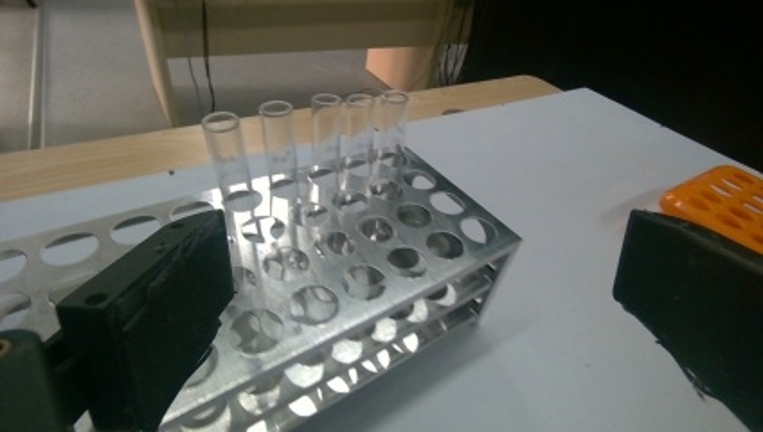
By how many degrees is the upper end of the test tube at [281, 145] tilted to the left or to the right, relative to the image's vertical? 4° left.
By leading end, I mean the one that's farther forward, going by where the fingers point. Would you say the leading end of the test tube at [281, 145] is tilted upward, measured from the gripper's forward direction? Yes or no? No.
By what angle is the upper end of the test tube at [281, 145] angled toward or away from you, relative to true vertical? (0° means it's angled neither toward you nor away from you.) 13° toward.
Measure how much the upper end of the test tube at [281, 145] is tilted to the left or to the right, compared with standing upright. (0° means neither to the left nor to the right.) 2° left.
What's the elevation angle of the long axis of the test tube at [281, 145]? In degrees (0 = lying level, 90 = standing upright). 77°.
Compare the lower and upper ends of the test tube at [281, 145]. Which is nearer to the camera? Upper.
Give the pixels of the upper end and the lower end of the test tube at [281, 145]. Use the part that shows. [278, 101] and [284, 187]
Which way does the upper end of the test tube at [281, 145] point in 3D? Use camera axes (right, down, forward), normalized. (0.15, -0.58, -0.80)
